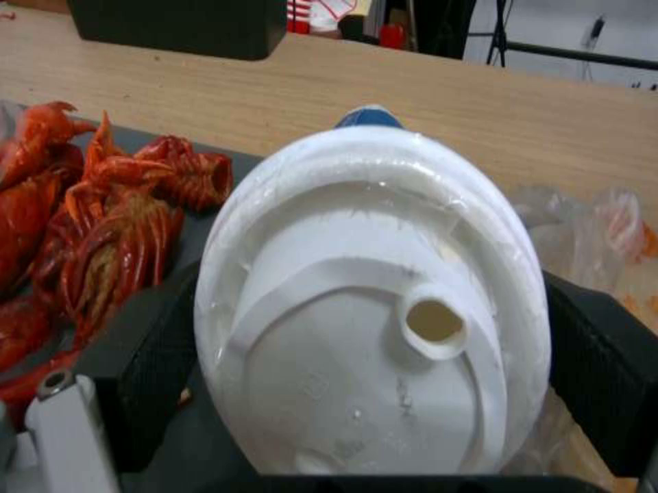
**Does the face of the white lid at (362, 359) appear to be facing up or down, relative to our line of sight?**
down

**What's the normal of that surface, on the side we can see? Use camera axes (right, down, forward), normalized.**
(-0.15, 0.44, -0.89)

